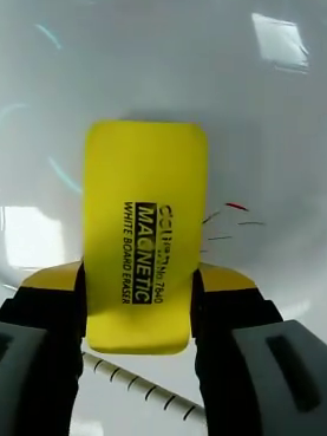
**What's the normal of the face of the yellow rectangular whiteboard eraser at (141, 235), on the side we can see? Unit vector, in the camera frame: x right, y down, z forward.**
(0.13, 0.19, -0.97)

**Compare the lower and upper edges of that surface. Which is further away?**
Lower.

